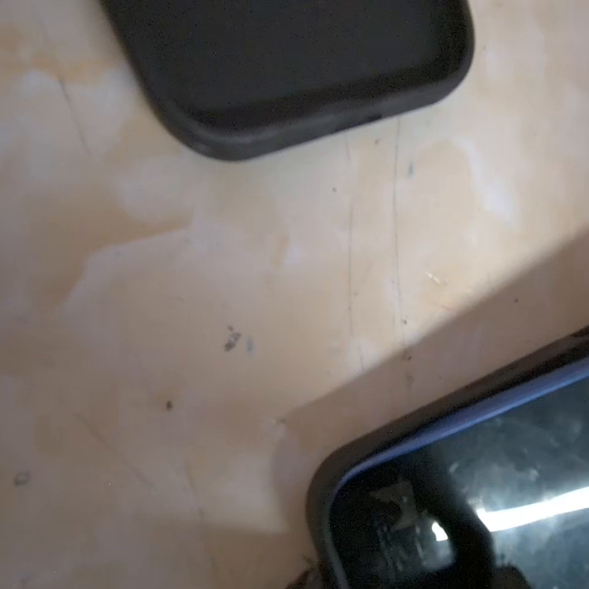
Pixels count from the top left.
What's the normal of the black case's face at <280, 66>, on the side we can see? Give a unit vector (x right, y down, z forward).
x=0.21, y=-0.07, z=-0.98
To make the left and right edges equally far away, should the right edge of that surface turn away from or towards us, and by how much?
Turn it towards us by 14°.
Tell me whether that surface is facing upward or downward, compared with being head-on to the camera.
Up.
